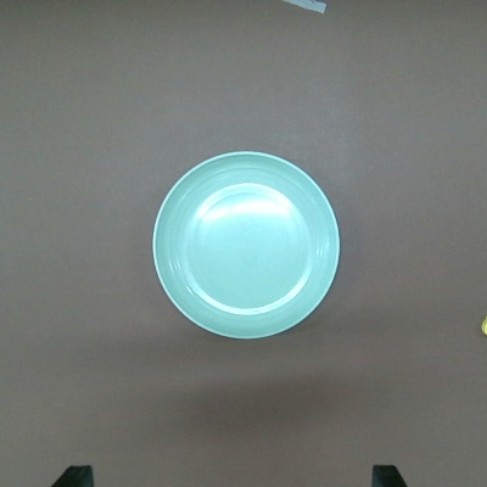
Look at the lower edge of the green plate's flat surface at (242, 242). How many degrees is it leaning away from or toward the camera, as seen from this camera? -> 0°
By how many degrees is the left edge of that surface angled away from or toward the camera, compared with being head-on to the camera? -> 1° away
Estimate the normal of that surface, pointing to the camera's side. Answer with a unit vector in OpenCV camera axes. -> (-0.02, 0.00, -1.00)
